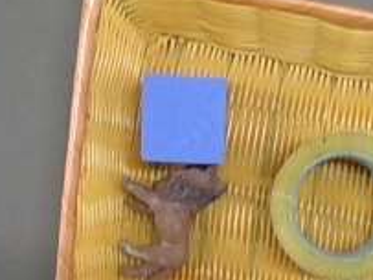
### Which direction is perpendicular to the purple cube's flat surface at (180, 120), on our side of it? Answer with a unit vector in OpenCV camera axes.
x=-0.06, y=-0.03, z=-1.00

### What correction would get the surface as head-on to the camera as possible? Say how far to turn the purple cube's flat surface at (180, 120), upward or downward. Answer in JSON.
{"turn": "down", "degrees": 3}

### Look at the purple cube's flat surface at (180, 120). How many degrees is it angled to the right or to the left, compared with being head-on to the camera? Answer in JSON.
{"direction": "left", "degrees": 4}

